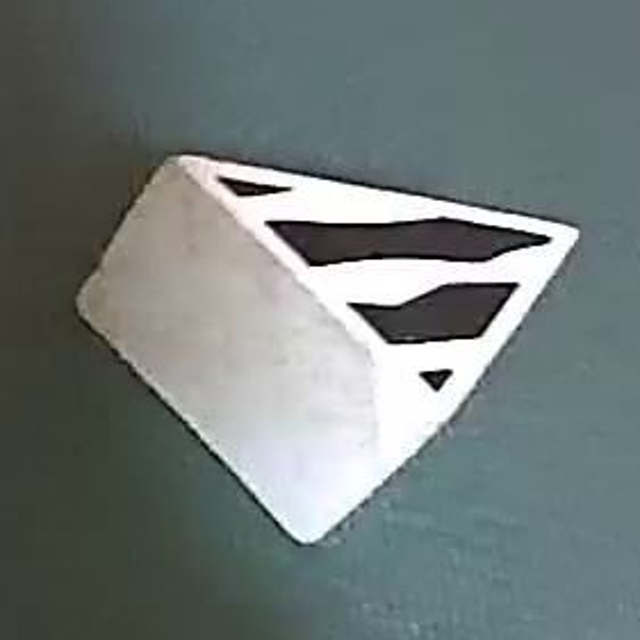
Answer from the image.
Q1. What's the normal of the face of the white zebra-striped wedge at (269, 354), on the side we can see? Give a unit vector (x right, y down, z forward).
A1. [-0.49, 0.48, -0.73]

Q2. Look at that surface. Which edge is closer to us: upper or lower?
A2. the upper edge

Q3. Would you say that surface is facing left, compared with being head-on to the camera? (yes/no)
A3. yes

